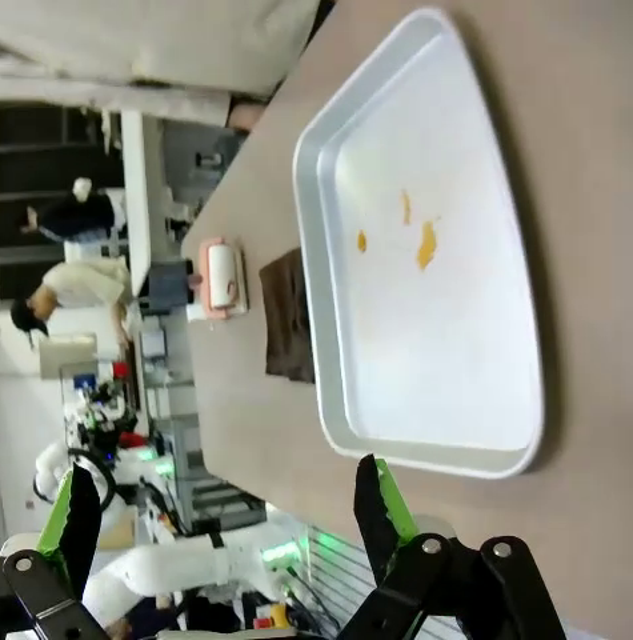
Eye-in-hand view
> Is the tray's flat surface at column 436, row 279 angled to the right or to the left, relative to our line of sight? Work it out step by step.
Normal (right, down, forward): (-0.88, 0.05, -0.46)
Result: To the left.
